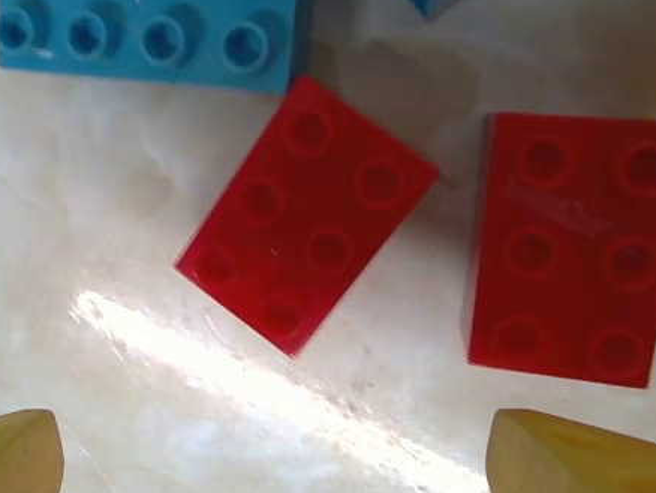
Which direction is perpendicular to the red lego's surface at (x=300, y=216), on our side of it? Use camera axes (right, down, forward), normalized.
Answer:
[-0.13, 0.20, -0.97]
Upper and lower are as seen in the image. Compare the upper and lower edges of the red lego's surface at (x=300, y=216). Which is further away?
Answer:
lower
